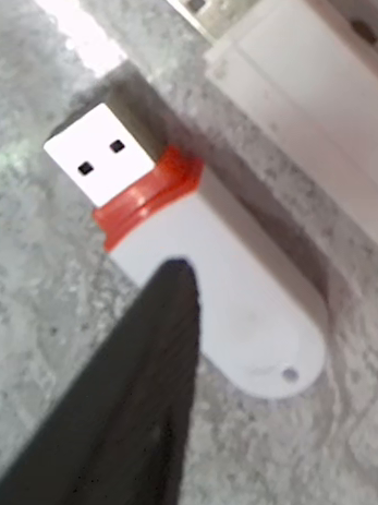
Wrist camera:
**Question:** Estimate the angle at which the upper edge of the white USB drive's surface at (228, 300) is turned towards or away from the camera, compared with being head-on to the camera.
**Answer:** Towards the camera by 43 deg

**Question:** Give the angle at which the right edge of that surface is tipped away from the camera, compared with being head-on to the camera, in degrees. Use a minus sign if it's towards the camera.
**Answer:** -7

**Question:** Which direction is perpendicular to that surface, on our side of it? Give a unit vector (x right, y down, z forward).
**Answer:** [-0.13, 0.64, -0.75]

